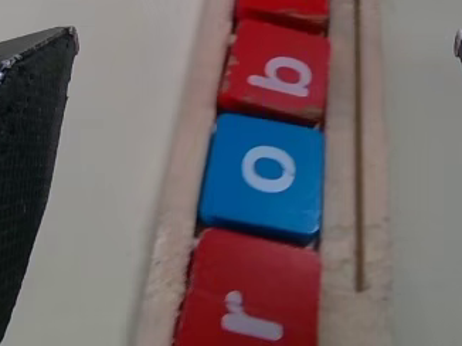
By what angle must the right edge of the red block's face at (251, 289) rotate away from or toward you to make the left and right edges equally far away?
turn it 8 degrees toward me
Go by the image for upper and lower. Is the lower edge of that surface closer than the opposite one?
yes
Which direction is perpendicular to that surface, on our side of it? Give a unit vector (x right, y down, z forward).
[0.10, -0.40, -0.91]
